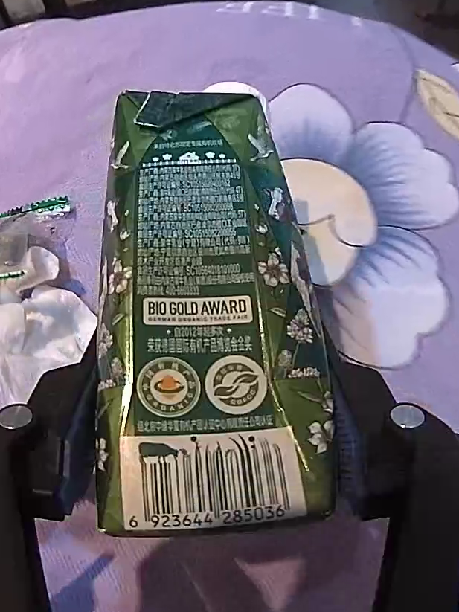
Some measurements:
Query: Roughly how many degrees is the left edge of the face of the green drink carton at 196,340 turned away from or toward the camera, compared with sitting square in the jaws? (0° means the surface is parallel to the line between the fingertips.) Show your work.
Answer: Normal (right, down, forward): (0.08, -0.46, -0.89)
Line between the fingertips: (1.00, 0.00, 0.04)
Result: 2° toward
